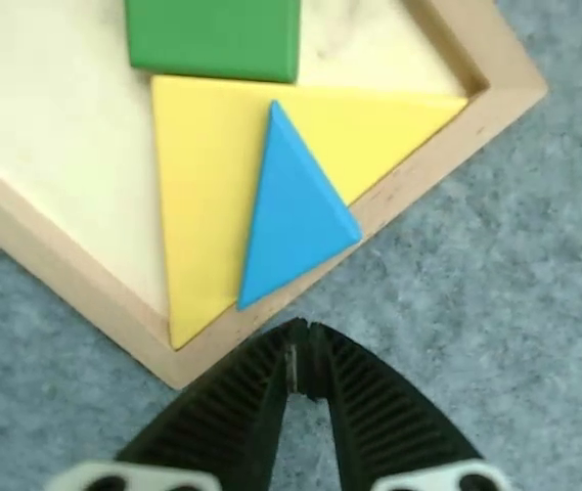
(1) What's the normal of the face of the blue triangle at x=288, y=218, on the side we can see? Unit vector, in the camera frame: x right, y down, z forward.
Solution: [-0.16, 0.35, -0.93]
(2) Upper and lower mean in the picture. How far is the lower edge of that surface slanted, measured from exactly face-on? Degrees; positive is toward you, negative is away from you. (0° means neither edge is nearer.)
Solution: -17
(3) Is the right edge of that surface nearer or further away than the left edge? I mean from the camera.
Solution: Nearer
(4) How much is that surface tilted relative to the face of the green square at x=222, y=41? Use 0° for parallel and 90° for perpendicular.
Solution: 4°
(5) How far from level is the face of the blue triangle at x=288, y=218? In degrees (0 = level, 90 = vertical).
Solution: 5°
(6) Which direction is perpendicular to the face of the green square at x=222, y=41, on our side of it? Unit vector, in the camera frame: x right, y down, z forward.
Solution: [-0.09, 0.33, -0.94]
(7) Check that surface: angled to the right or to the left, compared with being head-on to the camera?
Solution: Left
